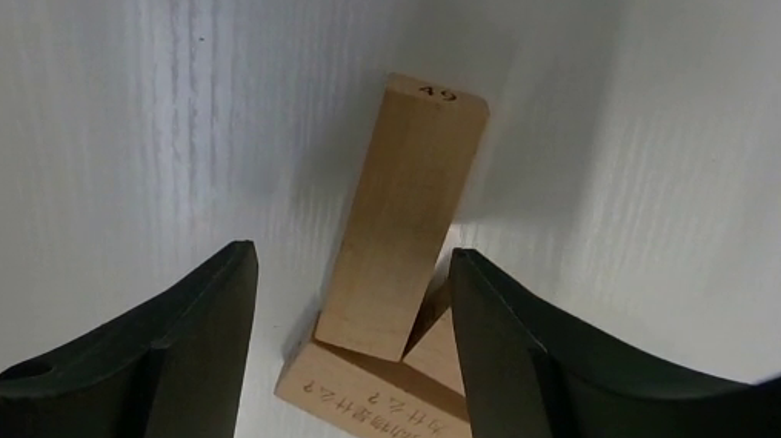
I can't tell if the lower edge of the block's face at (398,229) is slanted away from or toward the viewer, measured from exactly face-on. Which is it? away from the viewer
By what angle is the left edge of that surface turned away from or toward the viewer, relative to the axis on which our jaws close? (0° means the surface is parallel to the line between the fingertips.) 7° away from the viewer
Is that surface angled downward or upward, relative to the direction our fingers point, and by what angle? 26° upward
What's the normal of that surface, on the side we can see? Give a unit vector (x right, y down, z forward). [-0.07, 0.46, -0.89]
